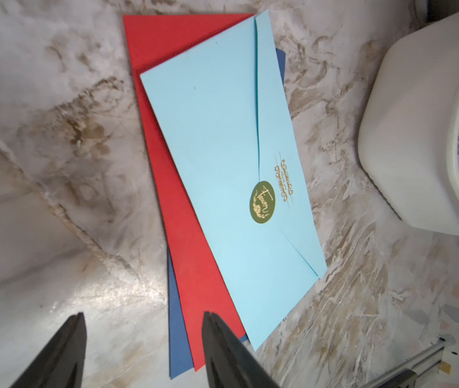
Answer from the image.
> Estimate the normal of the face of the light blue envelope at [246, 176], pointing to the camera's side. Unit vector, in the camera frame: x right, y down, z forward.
x=0.72, y=0.09, z=-0.69
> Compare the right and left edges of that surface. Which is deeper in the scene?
Right.
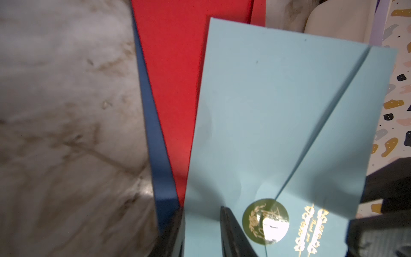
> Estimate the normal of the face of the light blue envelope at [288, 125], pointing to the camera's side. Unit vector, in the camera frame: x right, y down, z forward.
x=-0.05, y=0.10, z=-0.99
